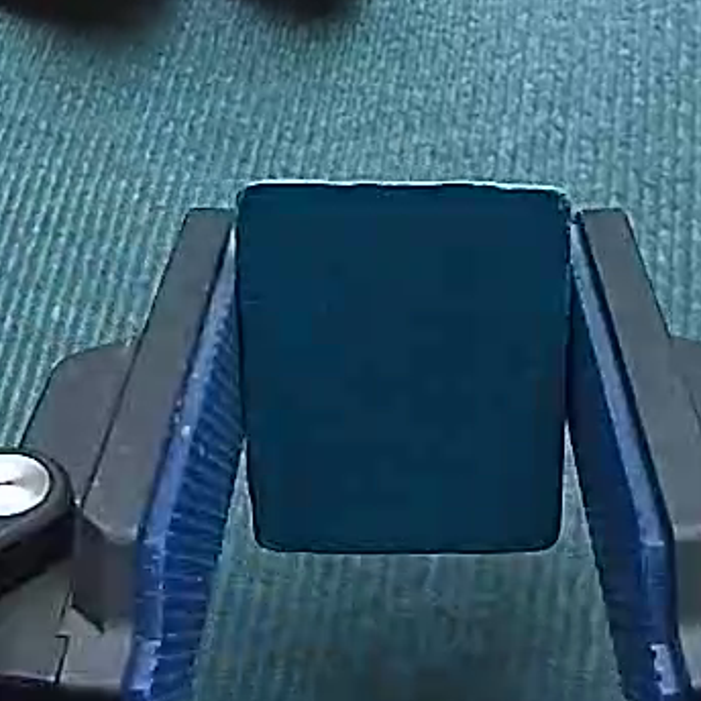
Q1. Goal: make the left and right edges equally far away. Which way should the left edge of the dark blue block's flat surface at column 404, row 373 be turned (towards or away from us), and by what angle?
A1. turn it 2 degrees towards us

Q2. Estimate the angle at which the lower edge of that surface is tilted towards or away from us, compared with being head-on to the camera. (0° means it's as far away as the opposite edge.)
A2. 24 degrees away from us

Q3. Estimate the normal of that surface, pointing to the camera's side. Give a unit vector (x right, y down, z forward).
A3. (-0.07, 0.38, -0.92)

